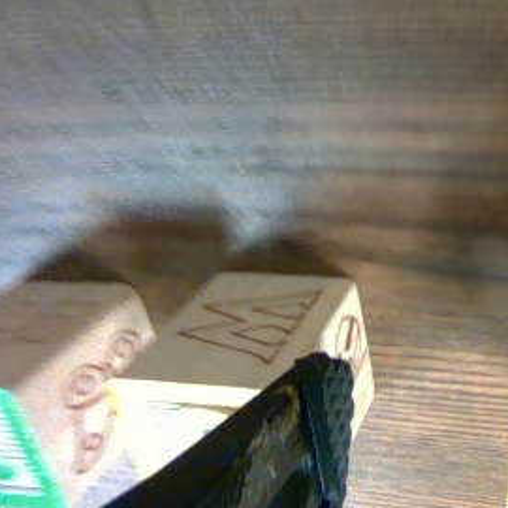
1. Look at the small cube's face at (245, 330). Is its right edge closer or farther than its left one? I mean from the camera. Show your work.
Normal (right, down, forward): [-0.22, -0.86, -0.46]
Result: Closer
